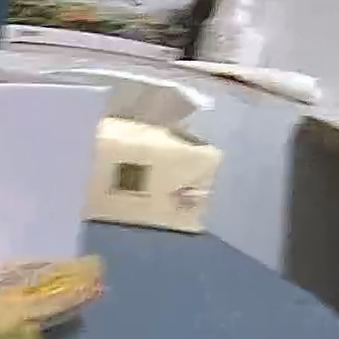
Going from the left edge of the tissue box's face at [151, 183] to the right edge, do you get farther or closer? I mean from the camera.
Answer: Farther.
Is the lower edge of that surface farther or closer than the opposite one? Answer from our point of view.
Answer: Farther.
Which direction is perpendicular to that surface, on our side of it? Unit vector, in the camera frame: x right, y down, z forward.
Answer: x=0.26, y=0.26, z=-0.93
